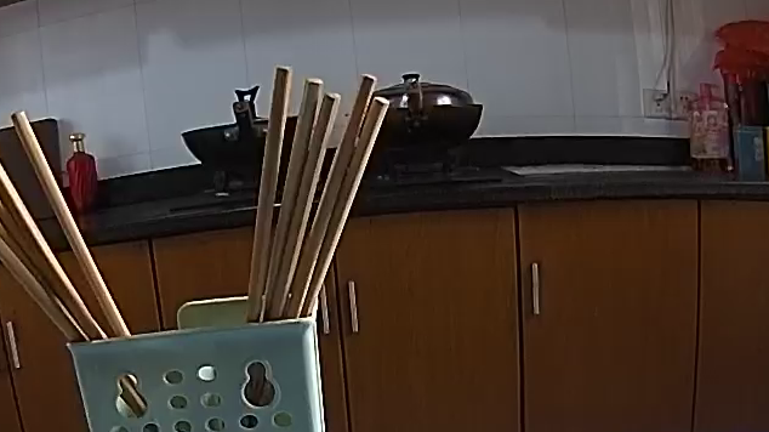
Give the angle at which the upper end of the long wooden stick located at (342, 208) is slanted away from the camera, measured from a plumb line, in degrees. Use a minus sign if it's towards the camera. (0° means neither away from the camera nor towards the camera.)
-21
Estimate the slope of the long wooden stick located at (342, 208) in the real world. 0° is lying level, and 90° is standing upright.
60°
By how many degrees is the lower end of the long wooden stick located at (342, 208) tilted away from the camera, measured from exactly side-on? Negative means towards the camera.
23
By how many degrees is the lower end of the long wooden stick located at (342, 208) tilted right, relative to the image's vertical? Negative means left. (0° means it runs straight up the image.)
-20
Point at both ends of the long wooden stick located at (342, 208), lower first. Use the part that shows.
(302, 318) and (383, 99)
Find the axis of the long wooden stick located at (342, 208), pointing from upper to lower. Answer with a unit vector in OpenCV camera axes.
(-0.34, 0.86, 0.38)
